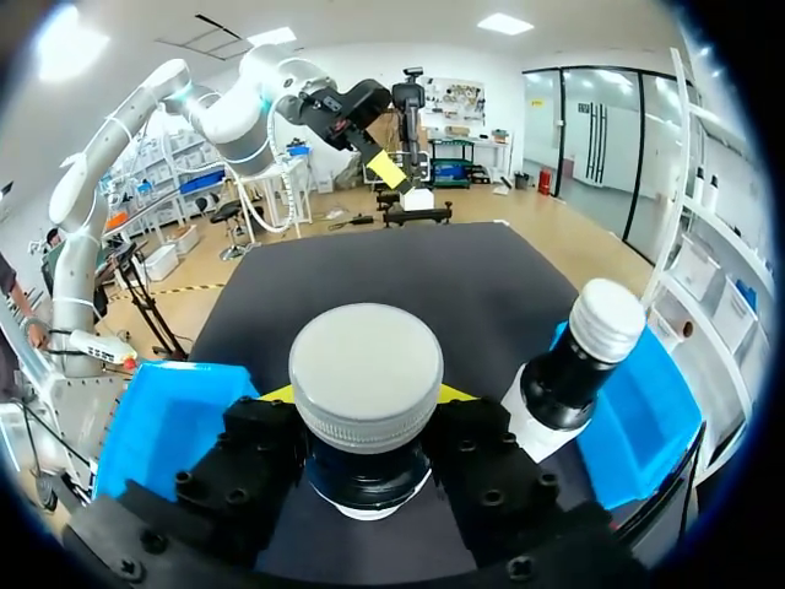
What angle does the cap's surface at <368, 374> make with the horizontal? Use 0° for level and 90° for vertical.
11°
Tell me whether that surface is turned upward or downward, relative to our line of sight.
up
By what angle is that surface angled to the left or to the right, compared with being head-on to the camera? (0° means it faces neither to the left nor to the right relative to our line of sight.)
right by 2°
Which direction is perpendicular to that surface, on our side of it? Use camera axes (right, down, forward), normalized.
[0.10, -0.70, -0.71]
